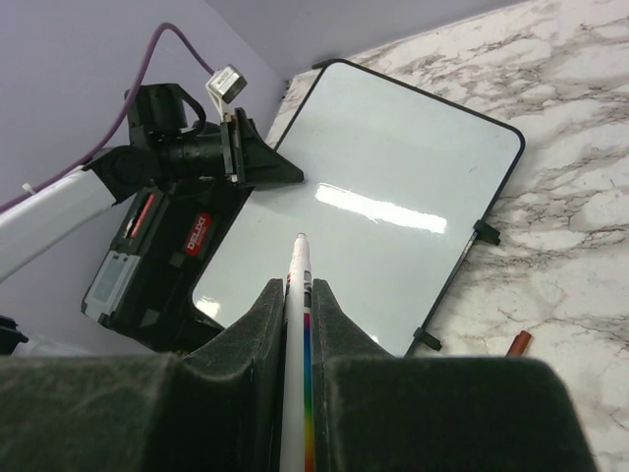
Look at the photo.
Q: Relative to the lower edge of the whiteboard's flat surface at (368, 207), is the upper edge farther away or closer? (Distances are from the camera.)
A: Farther away
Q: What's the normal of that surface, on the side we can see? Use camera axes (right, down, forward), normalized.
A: (-0.23, -0.22, -0.95)
